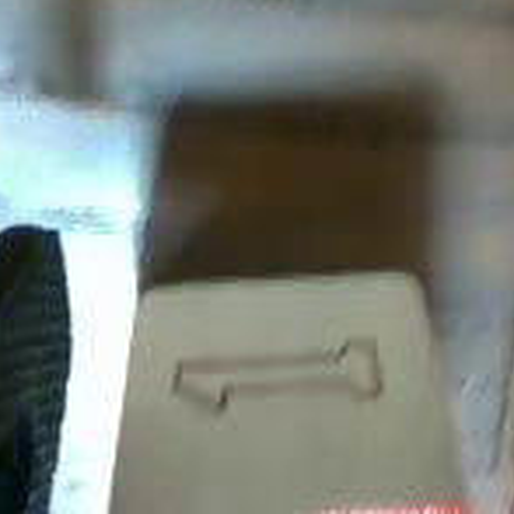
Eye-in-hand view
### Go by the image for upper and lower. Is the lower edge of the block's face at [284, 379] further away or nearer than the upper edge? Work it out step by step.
Normal (right, down, forward): (-0.03, -0.82, -0.57)
Result: nearer

